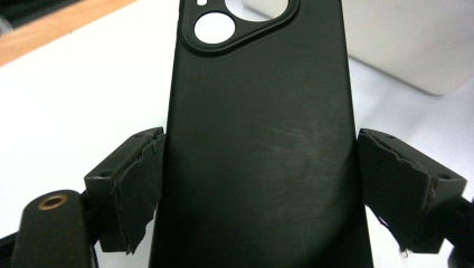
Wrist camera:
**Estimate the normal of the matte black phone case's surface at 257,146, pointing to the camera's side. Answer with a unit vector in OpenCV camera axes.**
[0.04, -0.24, -0.97]

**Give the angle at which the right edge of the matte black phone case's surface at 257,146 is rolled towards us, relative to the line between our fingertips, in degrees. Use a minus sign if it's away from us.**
-3

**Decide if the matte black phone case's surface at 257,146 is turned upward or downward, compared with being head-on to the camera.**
Upward

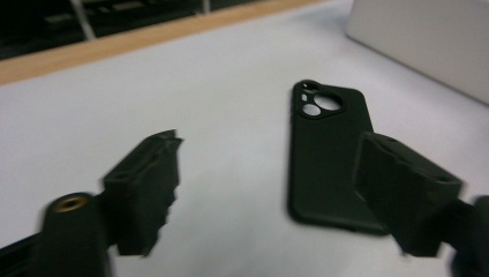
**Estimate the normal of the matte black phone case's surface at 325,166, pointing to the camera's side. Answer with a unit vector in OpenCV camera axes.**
[0.08, -0.66, -0.75]

